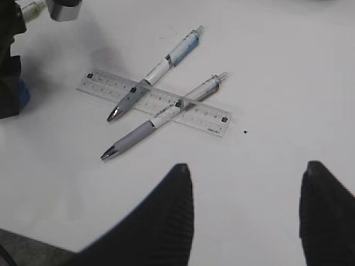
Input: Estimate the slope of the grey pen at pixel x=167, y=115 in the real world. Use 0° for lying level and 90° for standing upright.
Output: 0°
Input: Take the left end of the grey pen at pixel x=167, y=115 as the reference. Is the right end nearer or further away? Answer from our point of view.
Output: further away
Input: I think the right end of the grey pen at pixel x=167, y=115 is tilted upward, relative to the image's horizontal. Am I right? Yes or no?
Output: yes
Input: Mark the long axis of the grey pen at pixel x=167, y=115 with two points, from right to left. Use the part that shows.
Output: x=227, y=74 and x=101, y=159
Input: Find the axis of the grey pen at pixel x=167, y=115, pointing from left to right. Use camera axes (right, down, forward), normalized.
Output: x=0.81, y=-0.57, z=0.14
